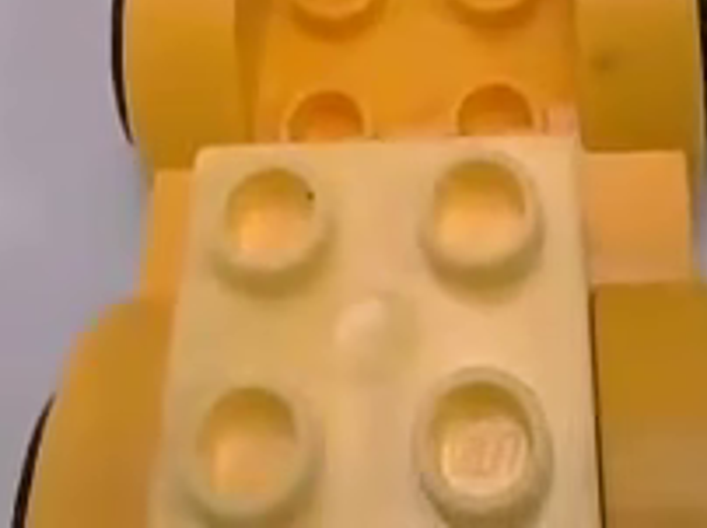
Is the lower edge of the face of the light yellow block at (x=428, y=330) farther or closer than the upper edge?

closer

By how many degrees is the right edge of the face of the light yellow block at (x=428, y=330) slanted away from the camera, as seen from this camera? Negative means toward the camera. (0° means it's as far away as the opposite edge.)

-1

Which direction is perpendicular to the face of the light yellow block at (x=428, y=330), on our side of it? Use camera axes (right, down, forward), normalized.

(-0.07, -0.32, -0.95)

